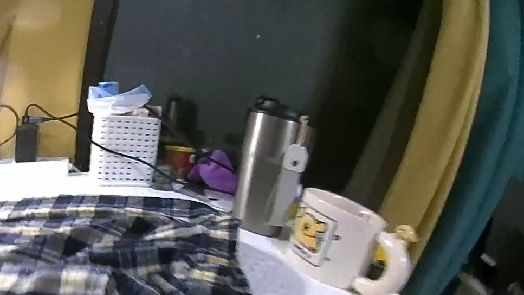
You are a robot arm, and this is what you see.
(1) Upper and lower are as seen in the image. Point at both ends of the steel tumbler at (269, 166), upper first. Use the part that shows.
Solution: (281, 99) and (256, 234)
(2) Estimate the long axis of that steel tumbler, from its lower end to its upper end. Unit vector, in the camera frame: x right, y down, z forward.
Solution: x=0.19, y=-0.98, z=-0.05
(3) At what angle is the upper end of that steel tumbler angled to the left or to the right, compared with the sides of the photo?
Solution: 10 degrees right
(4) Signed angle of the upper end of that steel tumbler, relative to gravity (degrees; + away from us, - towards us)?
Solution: 3
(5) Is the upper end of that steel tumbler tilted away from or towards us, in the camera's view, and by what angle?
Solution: 6 degrees towards
